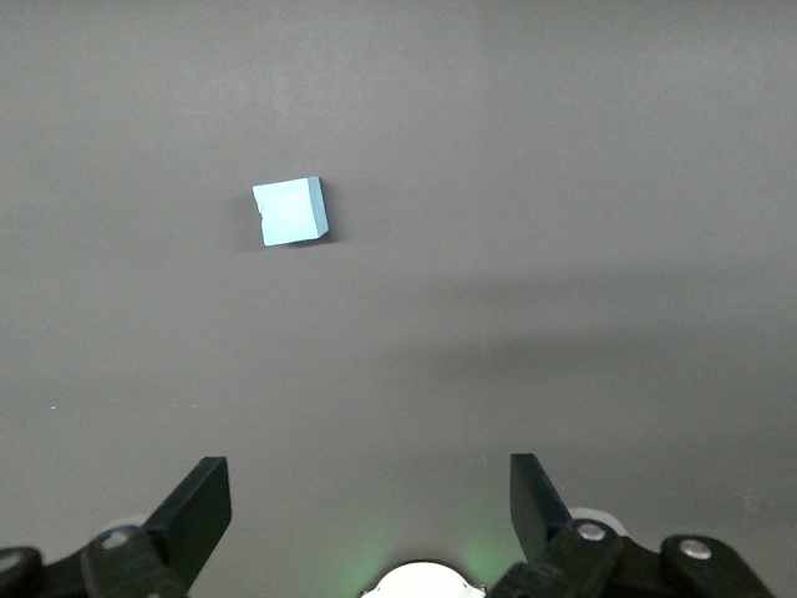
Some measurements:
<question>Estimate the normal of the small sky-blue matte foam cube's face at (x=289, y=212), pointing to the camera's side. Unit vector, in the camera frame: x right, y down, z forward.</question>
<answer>x=-0.03, y=0.24, z=-0.97</answer>
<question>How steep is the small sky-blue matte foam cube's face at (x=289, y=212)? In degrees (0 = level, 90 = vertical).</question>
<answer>2°</answer>
